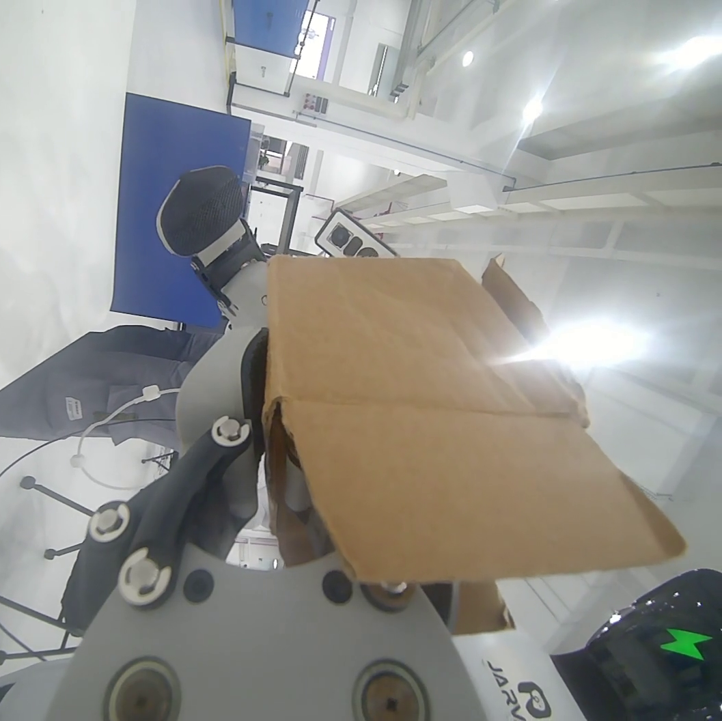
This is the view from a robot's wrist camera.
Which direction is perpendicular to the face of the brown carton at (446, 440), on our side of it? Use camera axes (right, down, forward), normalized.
x=0.22, y=-0.71, z=-0.67
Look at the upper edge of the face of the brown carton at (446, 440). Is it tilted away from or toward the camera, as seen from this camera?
away from the camera
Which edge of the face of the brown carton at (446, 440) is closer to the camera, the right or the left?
the left edge
